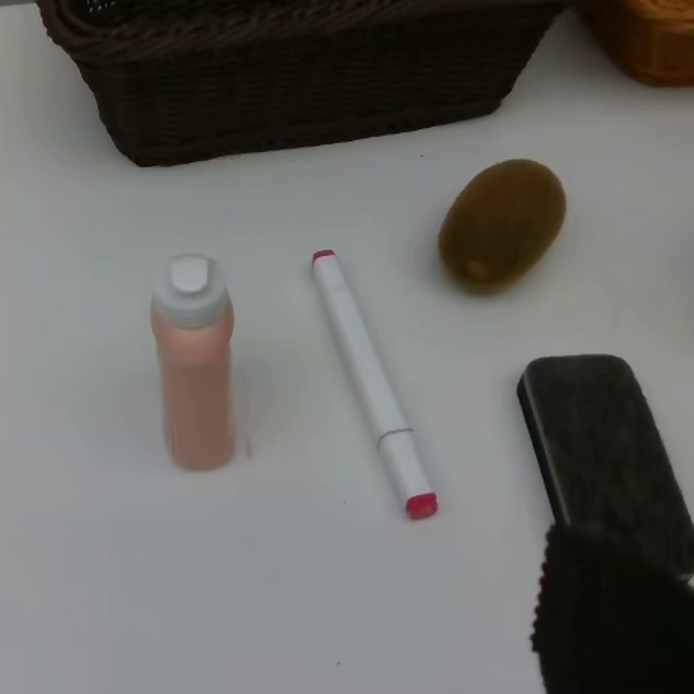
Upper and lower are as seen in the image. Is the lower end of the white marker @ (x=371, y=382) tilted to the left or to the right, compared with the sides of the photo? Right
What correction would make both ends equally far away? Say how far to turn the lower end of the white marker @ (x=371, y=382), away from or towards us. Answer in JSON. {"turn": "away", "degrees": 30}
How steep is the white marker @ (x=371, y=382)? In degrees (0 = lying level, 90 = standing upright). 0 degrees
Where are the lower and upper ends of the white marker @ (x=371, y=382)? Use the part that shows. (x=424, y=518) and (x=319, y=251)
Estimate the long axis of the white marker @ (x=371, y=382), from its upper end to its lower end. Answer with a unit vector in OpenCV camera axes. [0.30, 0.79, -0.53]
